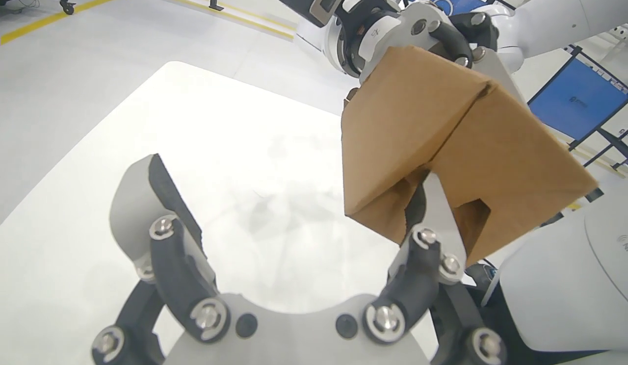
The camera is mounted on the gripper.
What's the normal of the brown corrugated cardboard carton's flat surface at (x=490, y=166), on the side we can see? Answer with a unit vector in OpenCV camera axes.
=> x=-0.18, y=0.67, z=-0.72
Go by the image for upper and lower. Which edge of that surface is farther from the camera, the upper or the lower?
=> lower
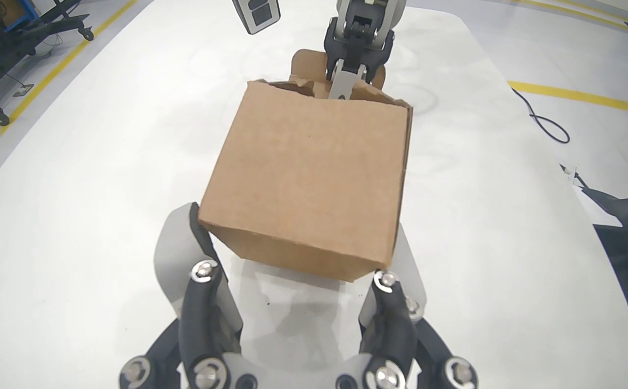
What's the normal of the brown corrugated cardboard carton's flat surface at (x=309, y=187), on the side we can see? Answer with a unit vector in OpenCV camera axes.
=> x=0.05, y=-0.52, z=-0.85
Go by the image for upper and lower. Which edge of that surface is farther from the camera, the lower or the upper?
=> upper
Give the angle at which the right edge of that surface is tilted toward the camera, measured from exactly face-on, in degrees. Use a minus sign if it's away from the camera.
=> -2
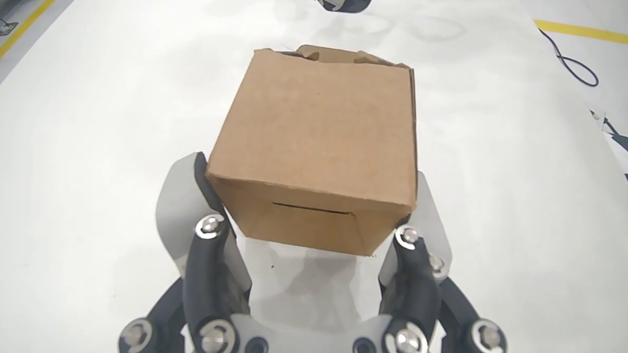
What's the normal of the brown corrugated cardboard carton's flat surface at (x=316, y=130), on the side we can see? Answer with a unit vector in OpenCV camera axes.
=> x=0.04, y=-0.51, z=-0.86
